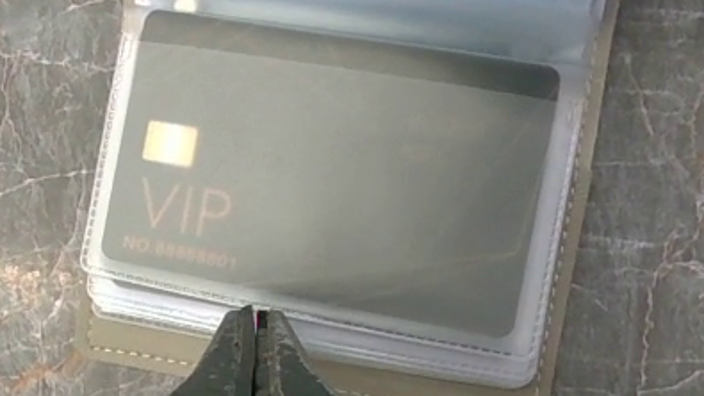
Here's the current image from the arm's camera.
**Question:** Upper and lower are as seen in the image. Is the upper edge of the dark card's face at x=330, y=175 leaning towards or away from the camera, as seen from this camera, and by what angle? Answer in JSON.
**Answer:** {"direction": "away", "degrees": 3}

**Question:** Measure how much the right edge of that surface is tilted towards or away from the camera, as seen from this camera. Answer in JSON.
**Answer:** {"direction": "towards", "degrees": 5}

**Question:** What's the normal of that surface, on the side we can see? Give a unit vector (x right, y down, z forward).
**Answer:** (-0.06, -0.03, -1.00)

